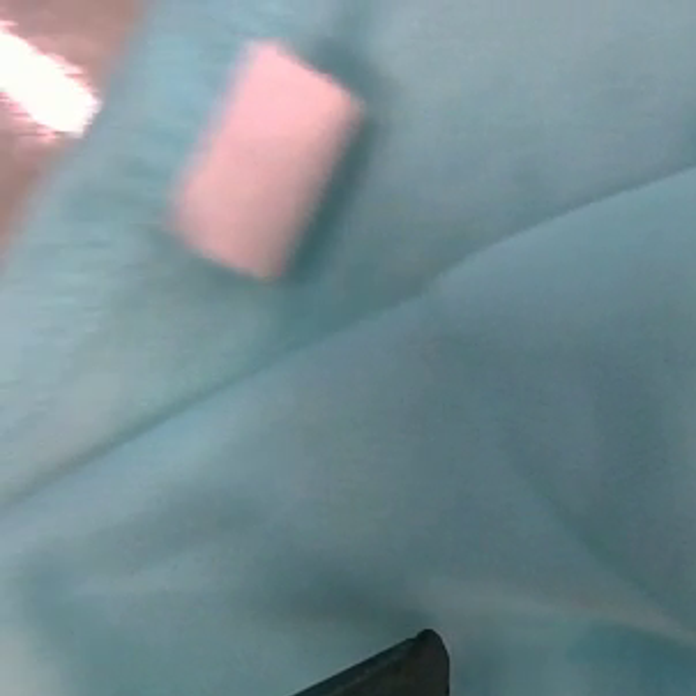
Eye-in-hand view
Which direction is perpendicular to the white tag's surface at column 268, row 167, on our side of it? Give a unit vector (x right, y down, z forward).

x=-0.14, y=0.27, z=-0.95

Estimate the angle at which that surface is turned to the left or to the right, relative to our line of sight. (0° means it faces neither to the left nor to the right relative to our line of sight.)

12° to the left.

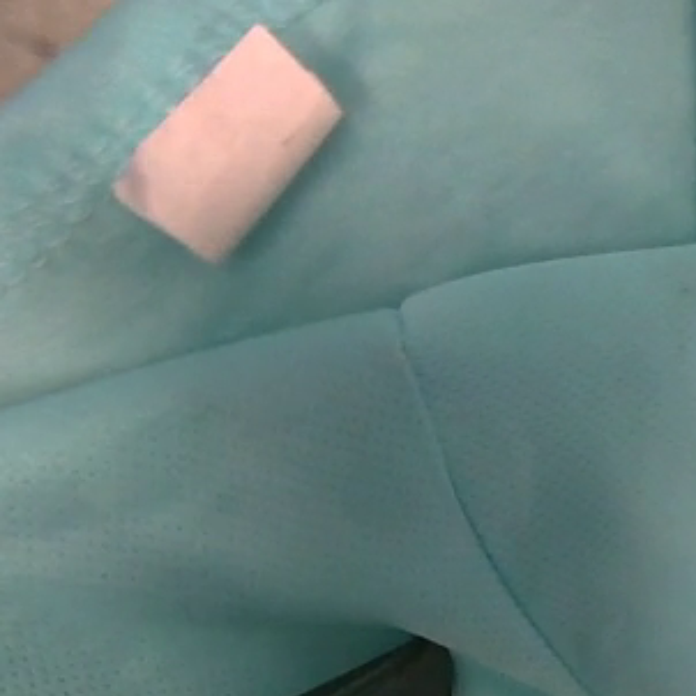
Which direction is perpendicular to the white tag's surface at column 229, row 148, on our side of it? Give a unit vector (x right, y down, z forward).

x=0.03, y=0.16, z=-0.99

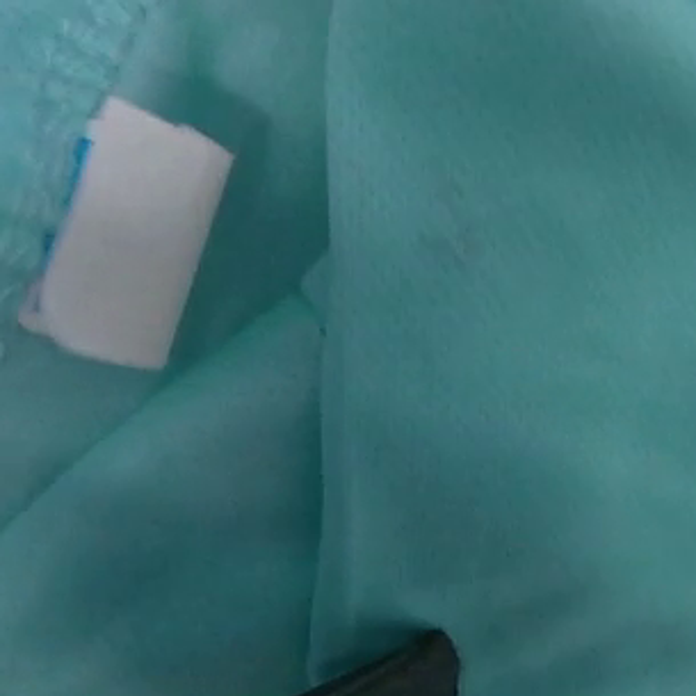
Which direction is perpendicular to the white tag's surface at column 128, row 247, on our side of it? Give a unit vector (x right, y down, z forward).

x=0.14, y=0.33, z=-0.93

